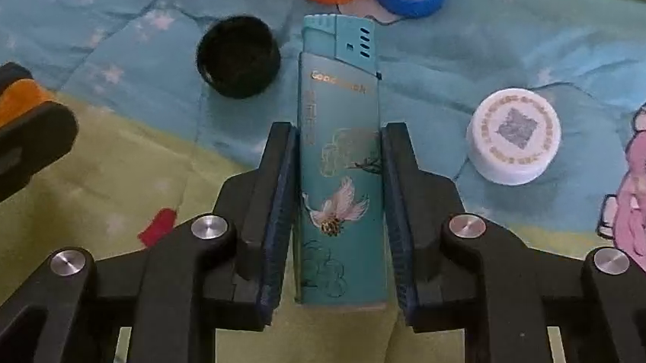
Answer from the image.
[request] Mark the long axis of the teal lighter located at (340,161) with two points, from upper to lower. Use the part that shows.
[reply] (339,14) and (342,307)
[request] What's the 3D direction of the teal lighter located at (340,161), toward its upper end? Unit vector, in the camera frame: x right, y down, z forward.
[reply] x=0.00, y=-0.98, z=0.19
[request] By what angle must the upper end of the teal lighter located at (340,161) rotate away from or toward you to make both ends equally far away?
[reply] Turn it 15° toward me.
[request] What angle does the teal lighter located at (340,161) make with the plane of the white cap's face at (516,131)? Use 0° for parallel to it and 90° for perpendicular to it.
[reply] 5°.
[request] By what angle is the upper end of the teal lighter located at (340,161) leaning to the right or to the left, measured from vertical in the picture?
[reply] 1° to the left.
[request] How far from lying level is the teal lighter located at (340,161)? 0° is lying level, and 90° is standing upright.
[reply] 3°.
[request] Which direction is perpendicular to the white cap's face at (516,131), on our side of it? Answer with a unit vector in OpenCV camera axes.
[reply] x=-0.15, y=-0.28, z=-0.95
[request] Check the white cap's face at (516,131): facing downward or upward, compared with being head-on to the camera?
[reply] Upward.
